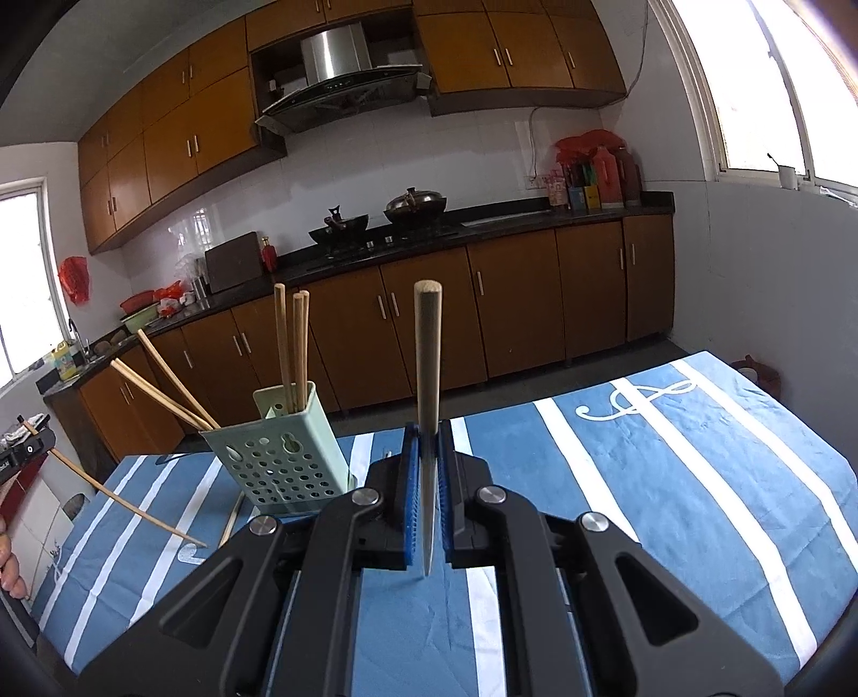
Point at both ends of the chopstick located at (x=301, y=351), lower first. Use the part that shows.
(x=303, y=411) and (x=301, y=290)
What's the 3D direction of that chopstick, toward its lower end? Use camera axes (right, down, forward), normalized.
(-0.21, 0.81, 0.54)
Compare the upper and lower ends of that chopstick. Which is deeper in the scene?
lower
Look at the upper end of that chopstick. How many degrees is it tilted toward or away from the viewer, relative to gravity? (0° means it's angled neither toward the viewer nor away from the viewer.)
toward by 21 degrees
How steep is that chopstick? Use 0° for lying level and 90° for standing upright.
64 degrees
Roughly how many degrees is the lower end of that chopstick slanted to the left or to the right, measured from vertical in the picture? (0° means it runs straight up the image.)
right by 1 degree
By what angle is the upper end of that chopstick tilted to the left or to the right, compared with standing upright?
right by 16 degrees
